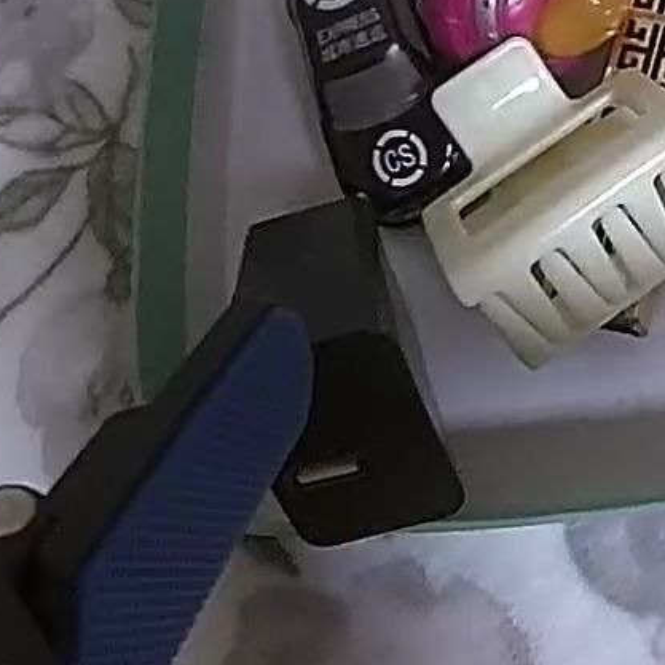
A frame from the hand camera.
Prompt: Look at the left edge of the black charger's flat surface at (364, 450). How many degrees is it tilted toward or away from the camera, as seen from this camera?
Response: 3 degrees toward the camera

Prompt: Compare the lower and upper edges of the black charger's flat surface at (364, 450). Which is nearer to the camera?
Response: the upper edge

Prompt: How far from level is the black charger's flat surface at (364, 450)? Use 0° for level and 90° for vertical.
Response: 50 degrees

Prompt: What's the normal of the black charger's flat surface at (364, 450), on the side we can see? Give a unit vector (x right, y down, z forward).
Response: [0.00, 0.57, -0.82]

